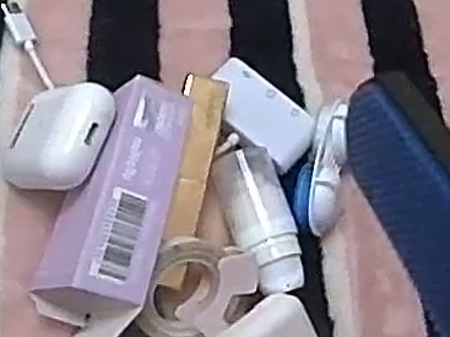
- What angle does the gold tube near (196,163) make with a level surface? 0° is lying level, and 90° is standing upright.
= 8 deg.
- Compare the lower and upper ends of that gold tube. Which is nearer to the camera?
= The lower end.
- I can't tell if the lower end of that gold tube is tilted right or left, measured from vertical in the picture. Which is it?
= Left.
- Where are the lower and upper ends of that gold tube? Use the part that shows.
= (176,248) and (214,77)
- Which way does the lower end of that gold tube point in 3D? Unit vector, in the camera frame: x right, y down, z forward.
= x=-0.16, y=0.93, z=-0.32
